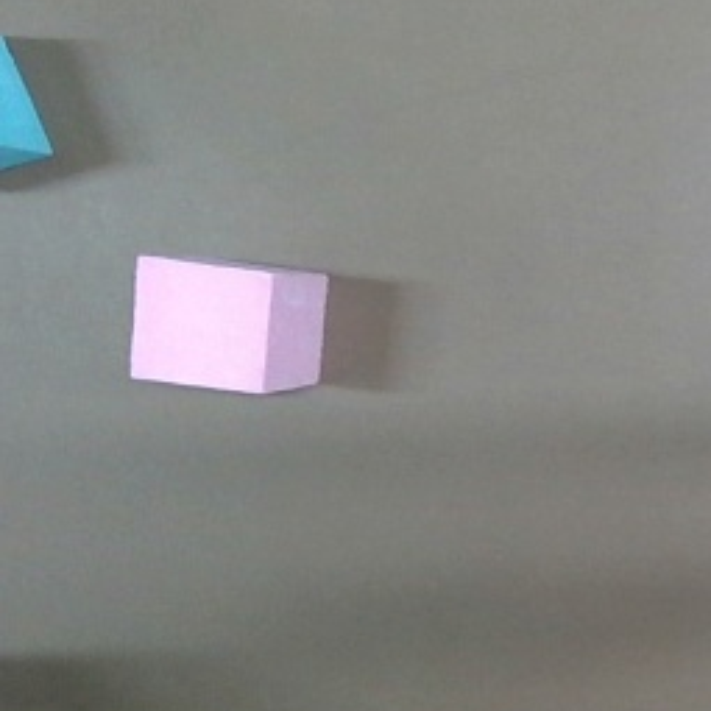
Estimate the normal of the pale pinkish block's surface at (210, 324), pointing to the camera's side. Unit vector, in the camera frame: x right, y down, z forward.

(-0.39, 0.08, -0.92)

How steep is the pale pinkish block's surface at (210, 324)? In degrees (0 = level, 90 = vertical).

2 degrees.

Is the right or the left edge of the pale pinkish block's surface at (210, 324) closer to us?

The right edge.

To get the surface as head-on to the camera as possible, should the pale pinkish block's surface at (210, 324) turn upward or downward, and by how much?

Turn it upward by 4 degrees.

